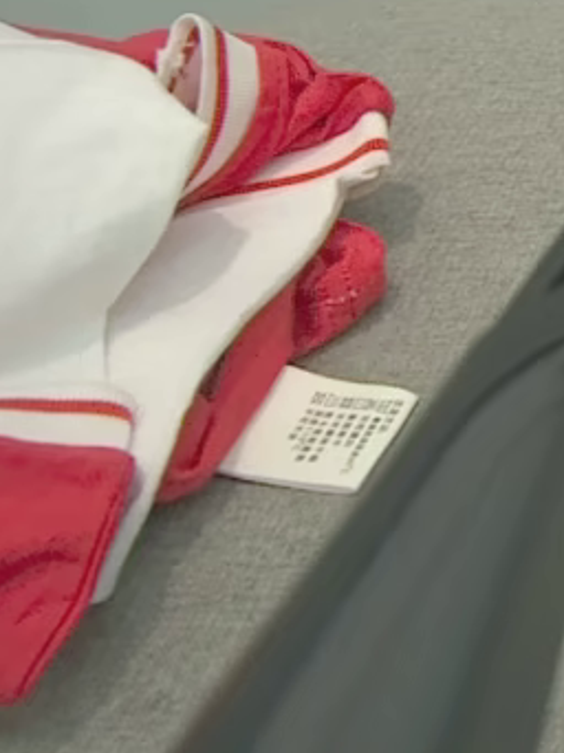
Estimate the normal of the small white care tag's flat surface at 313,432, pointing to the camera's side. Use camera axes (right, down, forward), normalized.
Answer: (-0.29, -0.63, -0.72)
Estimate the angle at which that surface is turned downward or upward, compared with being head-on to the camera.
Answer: upward by 38°
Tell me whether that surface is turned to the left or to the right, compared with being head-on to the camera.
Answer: to the left
